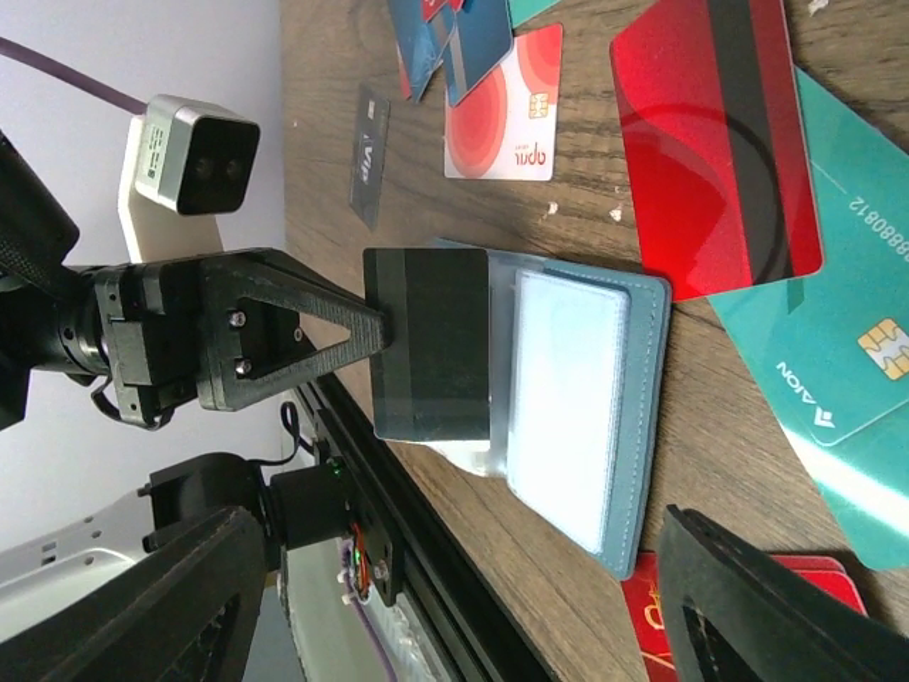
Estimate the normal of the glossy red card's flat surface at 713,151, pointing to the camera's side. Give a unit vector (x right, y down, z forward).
(-0.89, 0.10, -0.45)

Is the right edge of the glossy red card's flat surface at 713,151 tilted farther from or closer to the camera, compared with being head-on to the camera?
closer

